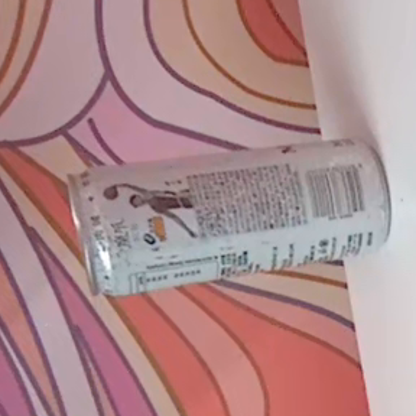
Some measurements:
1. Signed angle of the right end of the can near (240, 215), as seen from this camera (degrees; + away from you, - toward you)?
10
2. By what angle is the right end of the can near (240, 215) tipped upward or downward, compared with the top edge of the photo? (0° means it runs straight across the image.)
up by 7 degrees
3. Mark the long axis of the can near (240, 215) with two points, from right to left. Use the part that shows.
(389, 196) and (78, 236)
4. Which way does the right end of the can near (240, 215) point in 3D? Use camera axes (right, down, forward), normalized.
(0.98, -0.15, 0.14)
